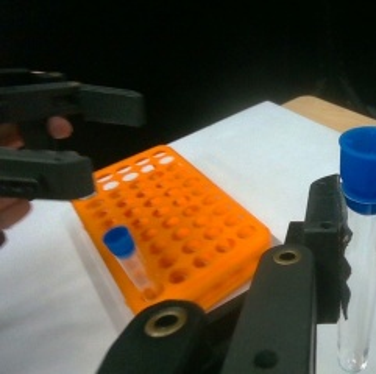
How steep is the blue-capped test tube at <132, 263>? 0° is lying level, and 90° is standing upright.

75°

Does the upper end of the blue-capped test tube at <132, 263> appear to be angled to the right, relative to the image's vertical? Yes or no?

no

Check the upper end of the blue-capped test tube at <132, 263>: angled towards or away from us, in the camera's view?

towards

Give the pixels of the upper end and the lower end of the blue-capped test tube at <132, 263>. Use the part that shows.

<111, 228> and <152, 298>

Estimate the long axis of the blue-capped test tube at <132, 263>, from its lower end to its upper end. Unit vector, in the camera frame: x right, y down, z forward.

(-0.15, -0.66, -0.74)

